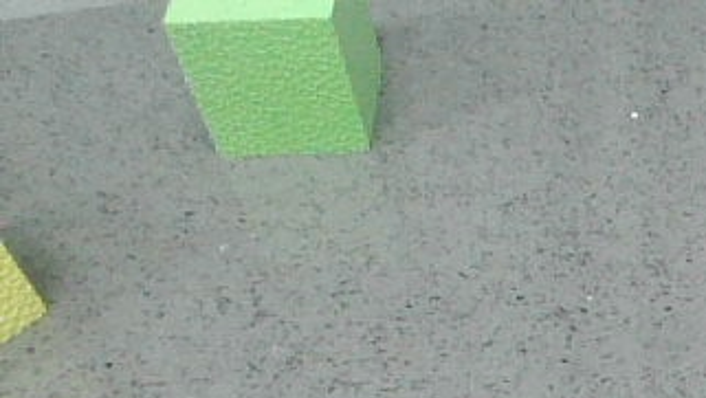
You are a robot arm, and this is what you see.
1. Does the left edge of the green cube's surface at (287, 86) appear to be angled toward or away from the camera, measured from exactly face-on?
Away from the camera
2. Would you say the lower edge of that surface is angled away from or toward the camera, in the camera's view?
Away from the camera
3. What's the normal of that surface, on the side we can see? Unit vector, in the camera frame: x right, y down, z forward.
(-0.09, 0.67, -0.74)
